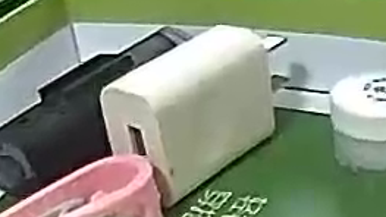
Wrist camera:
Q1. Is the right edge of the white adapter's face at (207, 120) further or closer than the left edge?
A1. further

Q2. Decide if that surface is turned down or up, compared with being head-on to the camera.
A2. down

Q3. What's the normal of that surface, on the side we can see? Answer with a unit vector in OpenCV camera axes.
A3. [0.67, 0.20, -0.71]

